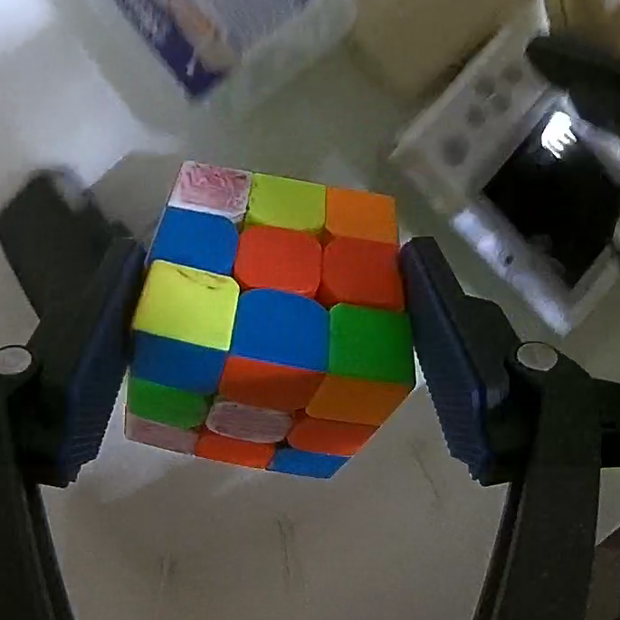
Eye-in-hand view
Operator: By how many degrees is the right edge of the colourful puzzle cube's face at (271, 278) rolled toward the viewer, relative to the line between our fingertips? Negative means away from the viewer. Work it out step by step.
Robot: Normal (right, down, forward): (0.24, -0.57, -0.78)
Line between the fingertips: (1.00, -0.01, 0.09)
Result: -10
